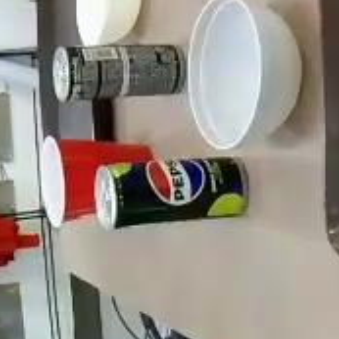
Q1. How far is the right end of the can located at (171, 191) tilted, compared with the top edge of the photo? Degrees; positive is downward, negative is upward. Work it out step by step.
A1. Ends: right (246, 183); left (95, 200)
Result: -6

